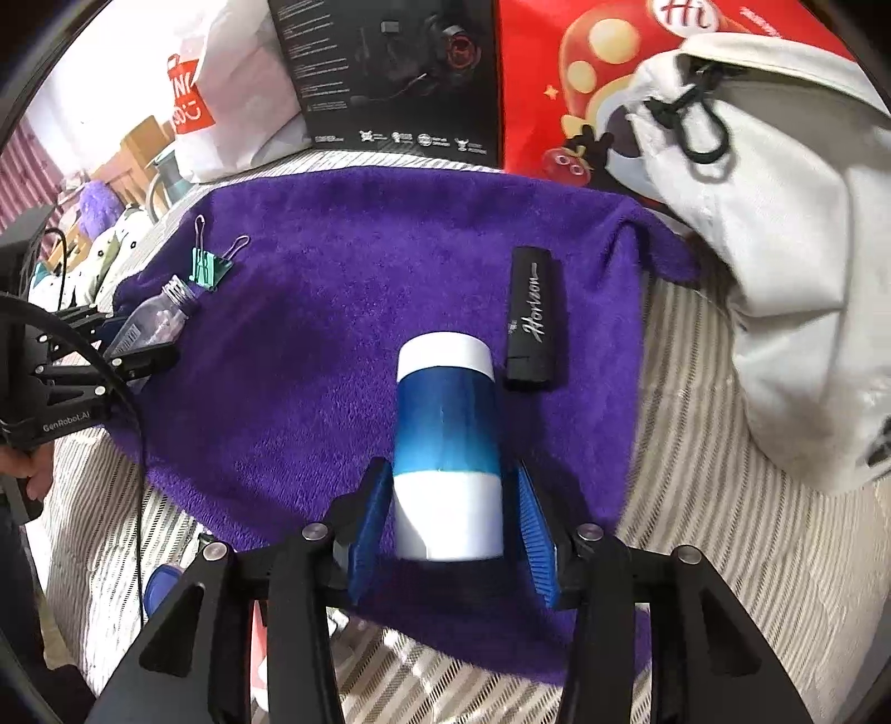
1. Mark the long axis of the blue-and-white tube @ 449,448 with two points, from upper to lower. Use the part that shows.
446,332 and 453,563
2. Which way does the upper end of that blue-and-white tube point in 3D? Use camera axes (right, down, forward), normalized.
[-0.02, -0.89, 0.46]
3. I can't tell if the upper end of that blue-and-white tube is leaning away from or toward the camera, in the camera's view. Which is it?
away
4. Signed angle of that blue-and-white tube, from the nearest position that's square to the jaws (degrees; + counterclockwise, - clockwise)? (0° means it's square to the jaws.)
2
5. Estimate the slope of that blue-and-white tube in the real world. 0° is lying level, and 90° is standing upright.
0°
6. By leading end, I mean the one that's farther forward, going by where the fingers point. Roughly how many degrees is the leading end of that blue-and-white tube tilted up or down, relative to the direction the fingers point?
50° up
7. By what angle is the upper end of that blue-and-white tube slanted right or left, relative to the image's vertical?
2° left
